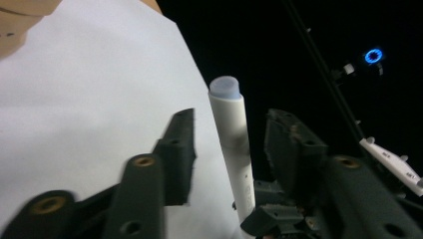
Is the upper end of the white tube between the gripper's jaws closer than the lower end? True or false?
true
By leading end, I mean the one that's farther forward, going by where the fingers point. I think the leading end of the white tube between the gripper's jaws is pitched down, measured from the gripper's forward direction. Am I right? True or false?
true
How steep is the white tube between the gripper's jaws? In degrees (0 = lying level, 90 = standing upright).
23°
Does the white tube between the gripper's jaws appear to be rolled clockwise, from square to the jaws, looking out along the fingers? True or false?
false
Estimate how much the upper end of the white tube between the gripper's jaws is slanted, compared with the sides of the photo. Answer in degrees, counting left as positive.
11
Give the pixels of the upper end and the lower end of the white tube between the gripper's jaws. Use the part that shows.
<221, 76> and <249, 221>
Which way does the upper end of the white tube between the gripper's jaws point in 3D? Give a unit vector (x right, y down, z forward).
(-0.20, -0.75, -0.63)
